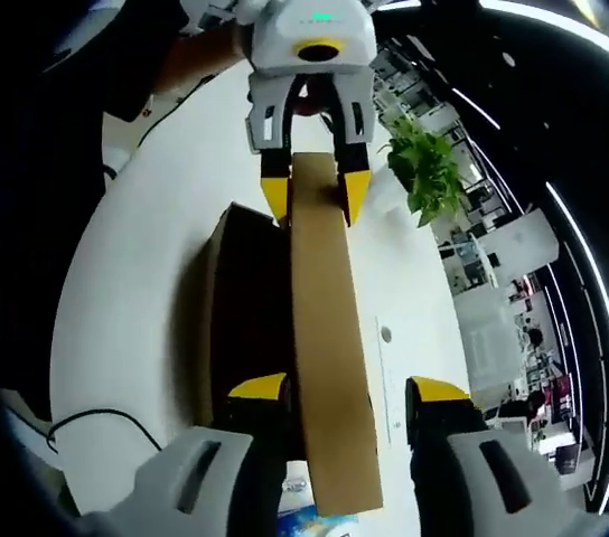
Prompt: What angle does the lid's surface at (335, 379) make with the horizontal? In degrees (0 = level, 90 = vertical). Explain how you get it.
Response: Normal (right, down, forward): x=0.03, y=-0.50, z=-0.87
Up: x=0.58, y=-0.39, z=-0.71
Result: 34 degrees

